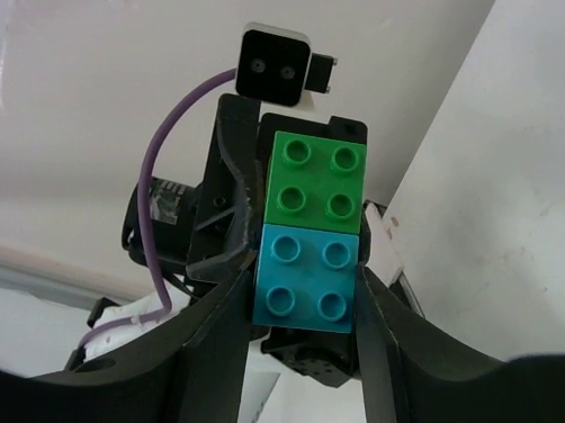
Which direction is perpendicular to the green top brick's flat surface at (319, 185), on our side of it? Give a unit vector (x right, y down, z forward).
x=-0.03, y=-0.24, z=-0.97

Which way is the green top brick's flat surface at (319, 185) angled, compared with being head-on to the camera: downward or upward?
up

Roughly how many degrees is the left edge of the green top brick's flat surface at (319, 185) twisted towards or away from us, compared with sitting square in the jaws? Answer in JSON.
{"direction": "towards", "degrees": 4}

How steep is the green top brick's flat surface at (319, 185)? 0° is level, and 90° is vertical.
75 degrees

